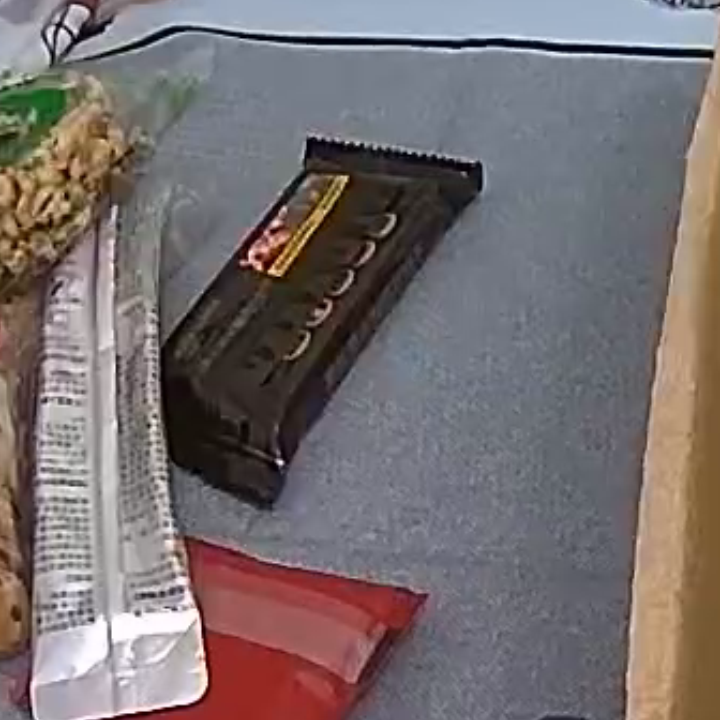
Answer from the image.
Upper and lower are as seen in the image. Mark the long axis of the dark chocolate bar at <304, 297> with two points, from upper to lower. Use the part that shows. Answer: <431, 127> and <184, 471>
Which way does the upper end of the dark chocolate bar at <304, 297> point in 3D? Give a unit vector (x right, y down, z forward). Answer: (0.42, -0.62, 0.67)
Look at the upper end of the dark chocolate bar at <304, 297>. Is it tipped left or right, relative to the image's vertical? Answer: Right.
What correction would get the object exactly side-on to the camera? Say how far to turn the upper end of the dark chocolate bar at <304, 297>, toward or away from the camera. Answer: Turn it 43° toward the camera.
